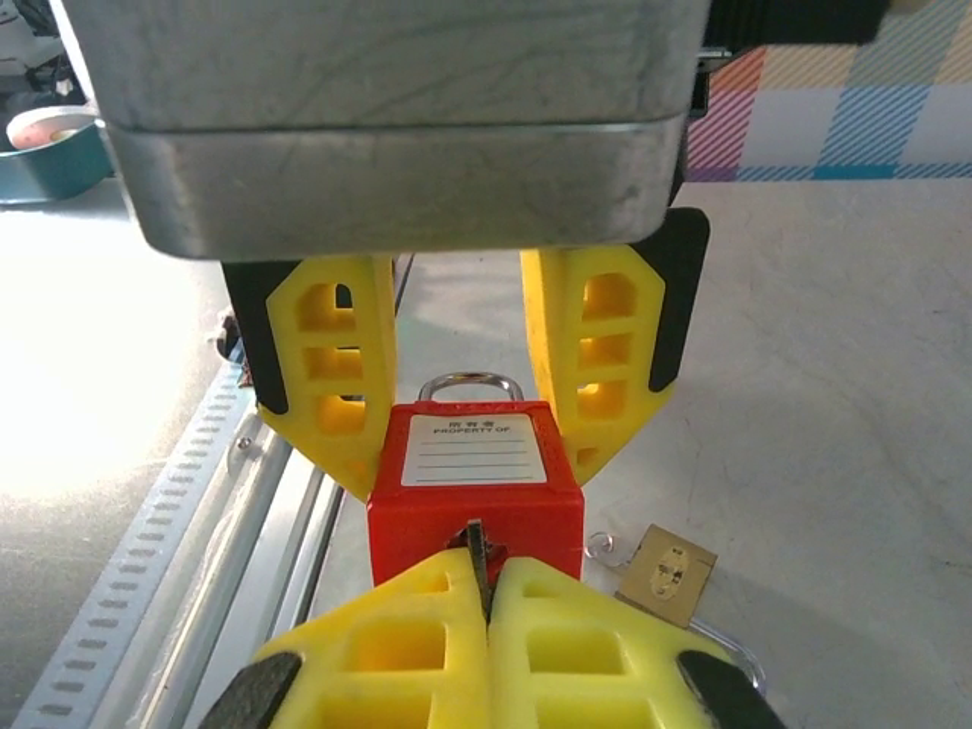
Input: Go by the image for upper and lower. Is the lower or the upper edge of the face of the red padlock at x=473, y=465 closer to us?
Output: The lower edge.
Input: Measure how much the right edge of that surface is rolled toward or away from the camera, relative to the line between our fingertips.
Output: 1 deg toward the camera.
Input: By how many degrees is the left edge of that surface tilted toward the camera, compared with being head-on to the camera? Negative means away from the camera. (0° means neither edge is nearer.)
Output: -4
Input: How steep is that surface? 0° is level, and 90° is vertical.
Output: 23 deg.
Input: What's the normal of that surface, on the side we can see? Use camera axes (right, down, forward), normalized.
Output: x=-0.03, y=-0.93, z=-0.36
